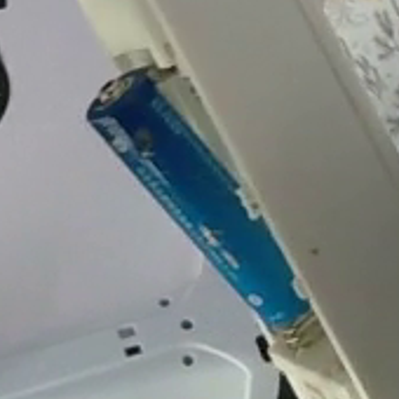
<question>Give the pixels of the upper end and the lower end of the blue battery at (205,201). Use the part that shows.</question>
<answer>(112,81) and (302,328)</answer>
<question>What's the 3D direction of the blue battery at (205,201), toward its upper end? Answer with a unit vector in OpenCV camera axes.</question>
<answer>x=-0.60, y=-0.76, z=-0.24</answer>
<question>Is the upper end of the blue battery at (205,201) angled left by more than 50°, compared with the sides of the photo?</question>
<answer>nope</answer>
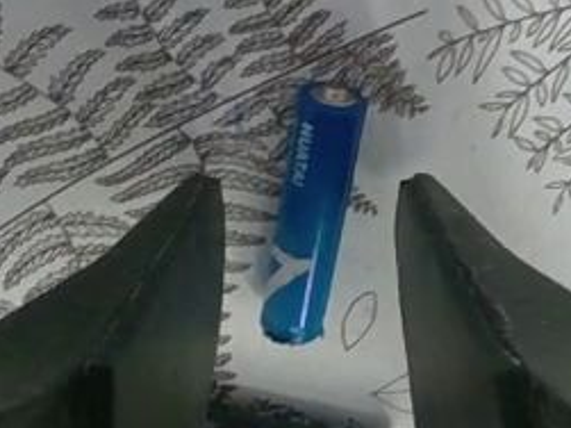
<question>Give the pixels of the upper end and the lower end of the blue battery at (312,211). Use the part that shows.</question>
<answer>(335,83) and (288,344)</answer>
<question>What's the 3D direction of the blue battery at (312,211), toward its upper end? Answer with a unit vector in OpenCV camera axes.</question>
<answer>x=0.15, y=-0.88, z=-0.45</answer>
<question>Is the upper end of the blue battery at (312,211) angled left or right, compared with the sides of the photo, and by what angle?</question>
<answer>10° right</answer>
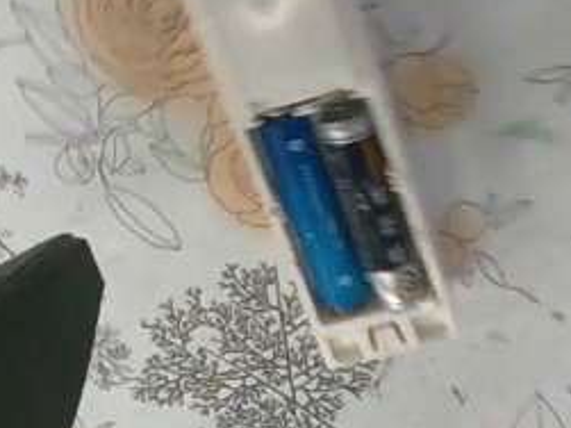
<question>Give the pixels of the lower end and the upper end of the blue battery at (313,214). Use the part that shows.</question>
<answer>(346,314) and (279,116)</answer>
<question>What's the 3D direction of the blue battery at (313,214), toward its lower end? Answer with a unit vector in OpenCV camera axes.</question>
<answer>x=0.31, y=0.87, z=0.39</answer>
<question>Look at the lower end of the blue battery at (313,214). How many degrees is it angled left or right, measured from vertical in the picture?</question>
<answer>19° right</answer>
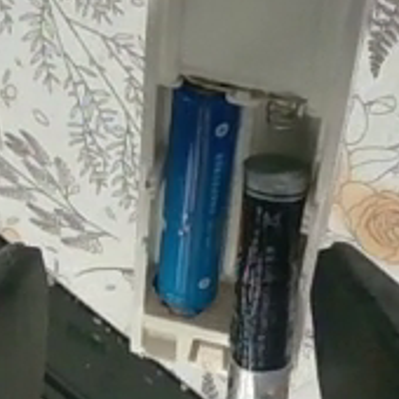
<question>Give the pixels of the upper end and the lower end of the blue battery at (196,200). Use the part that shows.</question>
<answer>(210,88) and (183,313)</answer>
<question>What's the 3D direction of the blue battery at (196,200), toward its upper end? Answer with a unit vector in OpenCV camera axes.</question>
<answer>x=0.10, y=-0.80, z=-0.60</answer>
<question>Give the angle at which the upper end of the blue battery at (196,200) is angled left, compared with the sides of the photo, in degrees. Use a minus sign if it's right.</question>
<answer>-7</answer>
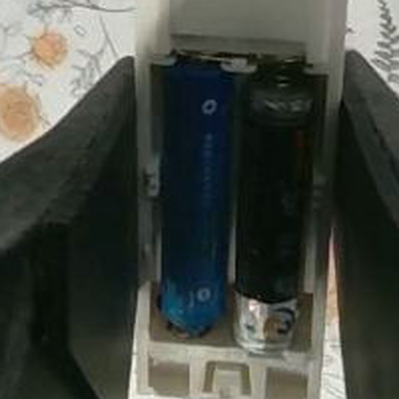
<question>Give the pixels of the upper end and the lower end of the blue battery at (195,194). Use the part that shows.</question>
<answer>(197,63) and (192,336)</answer>
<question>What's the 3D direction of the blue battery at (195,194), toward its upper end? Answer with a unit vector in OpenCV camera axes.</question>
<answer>x=0.01, y=-0.88, z=-0.48</answer>
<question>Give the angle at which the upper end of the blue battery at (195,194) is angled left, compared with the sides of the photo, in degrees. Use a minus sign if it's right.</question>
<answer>-1</answer>
